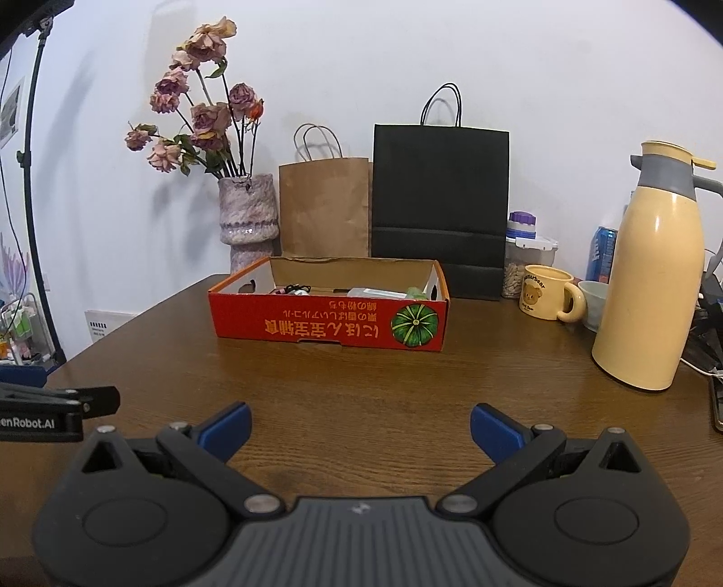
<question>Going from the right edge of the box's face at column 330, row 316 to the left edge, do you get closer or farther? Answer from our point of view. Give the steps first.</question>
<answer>Normal (right, down, forward): [-0.14, 0.36, -0.92]
Result: farther</answer>
